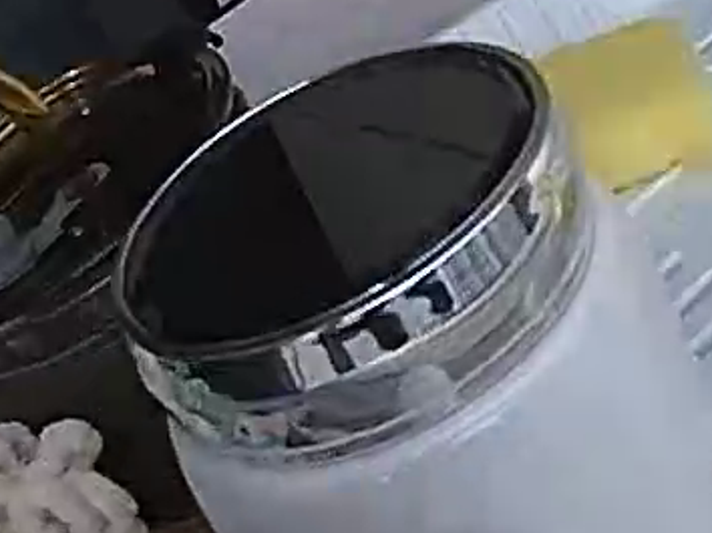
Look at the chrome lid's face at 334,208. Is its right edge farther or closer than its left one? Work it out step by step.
Normal (right, down, forward): x=-0.42, y=-0.74, z=-0.53
Result: Closer.
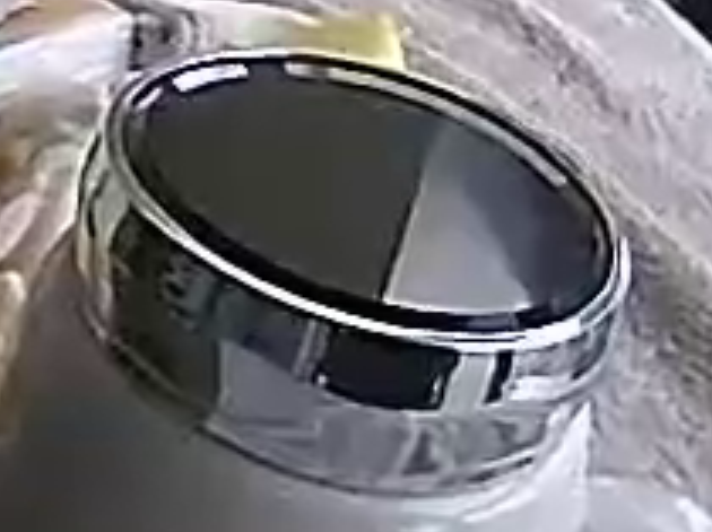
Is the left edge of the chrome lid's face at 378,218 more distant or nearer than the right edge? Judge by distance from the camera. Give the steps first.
Normal (right, down, forward): x=0.26, y=-0.82, z=-0.51
Result: Nearer.
